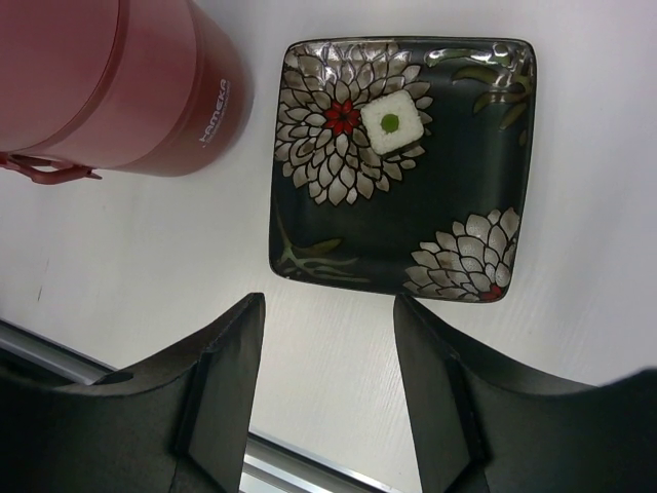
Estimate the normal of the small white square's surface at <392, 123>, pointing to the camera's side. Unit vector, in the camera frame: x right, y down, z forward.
x=-0.27, y=0.05, z=-0.96
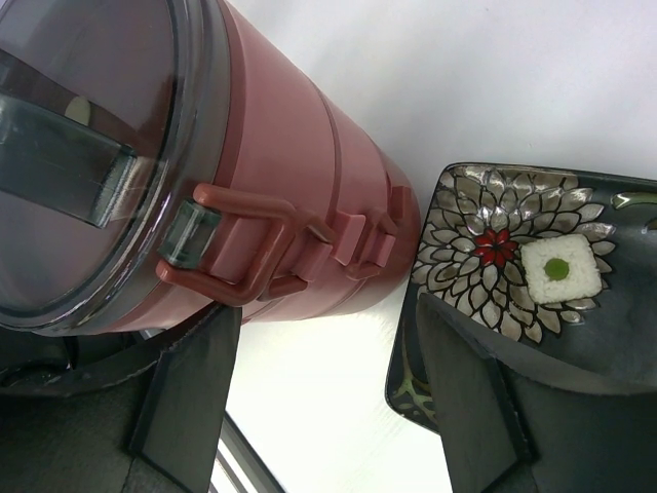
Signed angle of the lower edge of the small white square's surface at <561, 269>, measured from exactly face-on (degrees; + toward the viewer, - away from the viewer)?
6
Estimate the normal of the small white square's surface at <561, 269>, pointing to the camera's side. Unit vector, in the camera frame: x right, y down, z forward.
x=-0.52, y=-0.16, z=-0.84
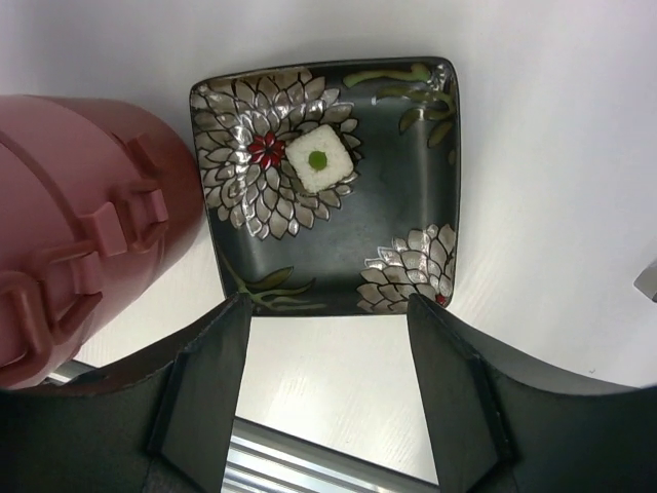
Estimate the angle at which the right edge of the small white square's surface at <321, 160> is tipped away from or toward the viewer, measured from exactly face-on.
10 deg toward
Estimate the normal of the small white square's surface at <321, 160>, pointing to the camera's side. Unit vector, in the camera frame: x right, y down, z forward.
x=-0.16, y=0.32, z=-0.93
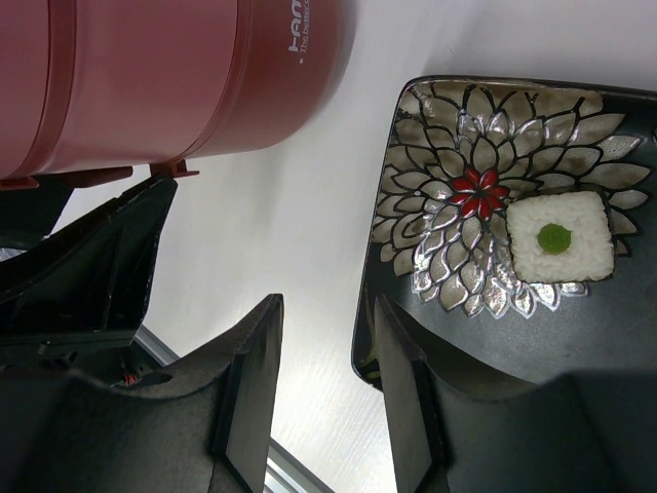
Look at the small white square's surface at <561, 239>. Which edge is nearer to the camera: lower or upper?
Upper
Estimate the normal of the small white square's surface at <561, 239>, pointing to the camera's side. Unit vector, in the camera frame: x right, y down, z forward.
x=-0.57, y=0.22, z=-0.79
